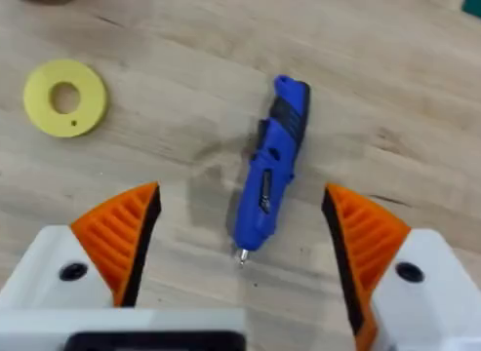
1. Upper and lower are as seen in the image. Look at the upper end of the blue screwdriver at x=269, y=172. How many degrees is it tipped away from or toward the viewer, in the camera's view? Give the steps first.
Ends: upper x=299, y=79; lower x=239, y=265
Axis, lower to upper (right, down, forward): x=0.31, y=-0.95, z=0.00
Result: Away from the viewer by 2°
